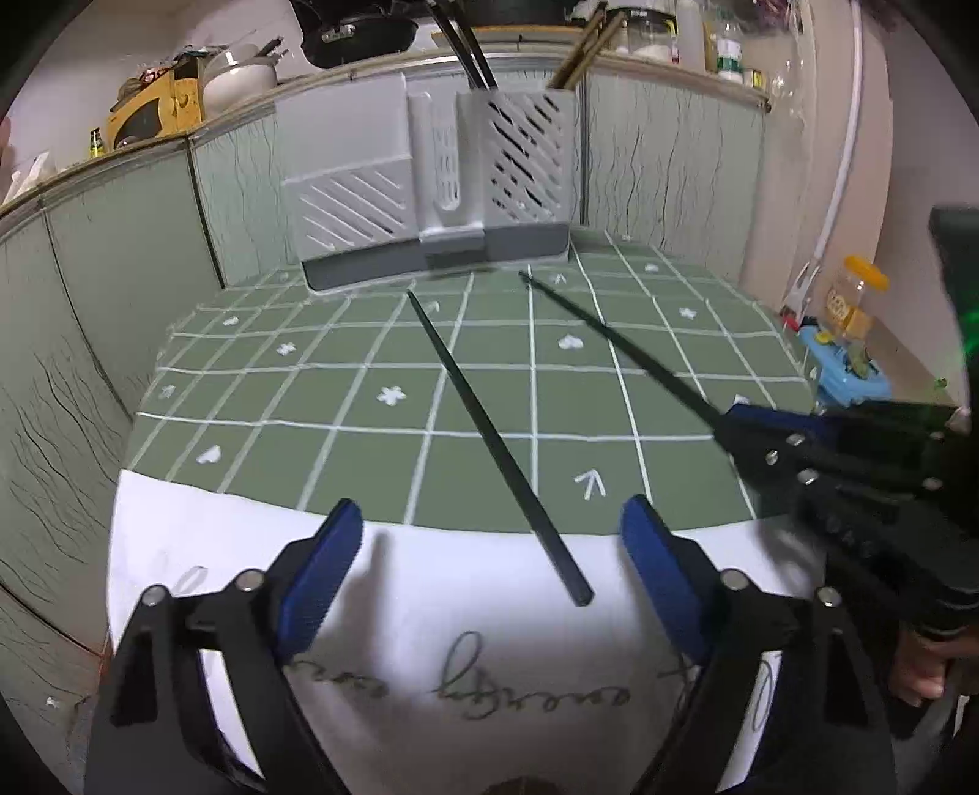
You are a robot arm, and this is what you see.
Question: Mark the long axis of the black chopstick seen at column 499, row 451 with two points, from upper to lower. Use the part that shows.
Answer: column 411, row 296 and column 587, row 604

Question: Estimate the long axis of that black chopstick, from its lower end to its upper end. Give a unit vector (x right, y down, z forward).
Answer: (-0.38, -0.61, 0.70)

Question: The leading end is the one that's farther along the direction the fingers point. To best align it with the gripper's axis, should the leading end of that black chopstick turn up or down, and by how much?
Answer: Turn it down by 27 degrees

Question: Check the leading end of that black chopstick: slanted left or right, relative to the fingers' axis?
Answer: Left

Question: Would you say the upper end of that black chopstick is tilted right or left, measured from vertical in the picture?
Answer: Left

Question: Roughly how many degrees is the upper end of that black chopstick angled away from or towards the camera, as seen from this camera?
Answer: Away by 47 degrees

